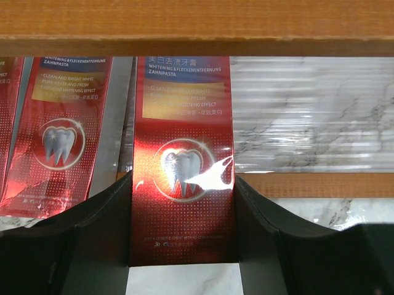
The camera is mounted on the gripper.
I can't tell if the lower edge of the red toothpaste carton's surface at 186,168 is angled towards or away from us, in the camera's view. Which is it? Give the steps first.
Normal (right, down, forward): x=0.10, y=-0.25, z=-0.96
Result: towards
